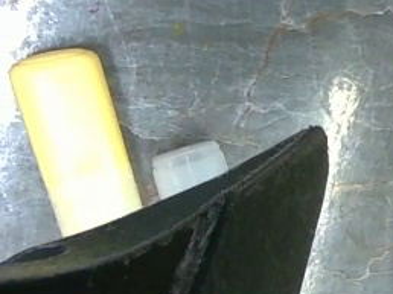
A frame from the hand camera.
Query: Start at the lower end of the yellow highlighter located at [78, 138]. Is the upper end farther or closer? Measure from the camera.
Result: closer
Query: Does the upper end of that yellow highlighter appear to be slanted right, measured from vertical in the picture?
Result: no
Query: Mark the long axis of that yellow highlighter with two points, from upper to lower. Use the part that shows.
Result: [54, 51] and [103, 224]
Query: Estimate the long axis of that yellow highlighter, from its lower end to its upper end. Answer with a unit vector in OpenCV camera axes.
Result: x=-0.22, y=-0.92, z=-0.31
